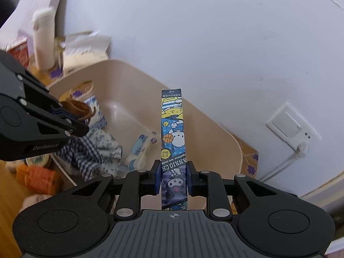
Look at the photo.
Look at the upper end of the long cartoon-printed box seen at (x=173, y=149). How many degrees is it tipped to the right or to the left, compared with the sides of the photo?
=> 1° to the left
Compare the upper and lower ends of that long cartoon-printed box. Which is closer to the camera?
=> the lower end
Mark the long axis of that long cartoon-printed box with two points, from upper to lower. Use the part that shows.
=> (x=172, y=89) and (x=174, y=210)
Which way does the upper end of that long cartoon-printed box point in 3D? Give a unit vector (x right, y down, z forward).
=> [0.00, -0.88, 0.47]
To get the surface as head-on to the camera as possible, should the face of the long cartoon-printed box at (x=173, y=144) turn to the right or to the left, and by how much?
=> turn it 3° to the right
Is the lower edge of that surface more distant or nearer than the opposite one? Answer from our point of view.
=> nearer
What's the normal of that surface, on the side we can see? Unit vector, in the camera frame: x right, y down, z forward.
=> [-0.05, -0.47, -0.88]
